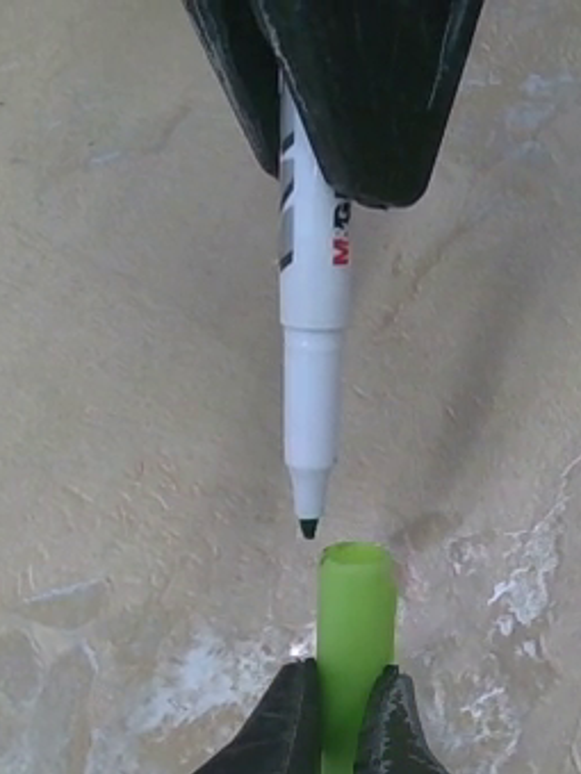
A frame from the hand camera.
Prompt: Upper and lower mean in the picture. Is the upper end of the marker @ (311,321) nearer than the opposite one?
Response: yes

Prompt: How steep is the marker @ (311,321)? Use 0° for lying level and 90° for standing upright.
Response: 39°

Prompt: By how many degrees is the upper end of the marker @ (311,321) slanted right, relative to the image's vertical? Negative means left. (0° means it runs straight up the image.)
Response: -1

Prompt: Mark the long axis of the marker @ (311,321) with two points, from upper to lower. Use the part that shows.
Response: (307,79) and (314,538)

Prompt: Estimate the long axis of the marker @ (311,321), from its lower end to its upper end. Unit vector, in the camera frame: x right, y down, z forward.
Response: x=-0.02, y=-0.97, z=-0.26

